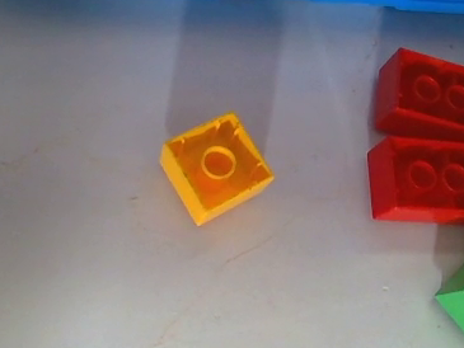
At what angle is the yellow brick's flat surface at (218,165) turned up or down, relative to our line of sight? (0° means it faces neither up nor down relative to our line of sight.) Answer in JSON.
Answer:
{"direction": "up", "degrees": 23}
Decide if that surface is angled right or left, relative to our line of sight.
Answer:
Right.
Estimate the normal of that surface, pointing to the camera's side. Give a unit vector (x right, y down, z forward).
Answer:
x=0.15, y=-0.37, z=-0.91
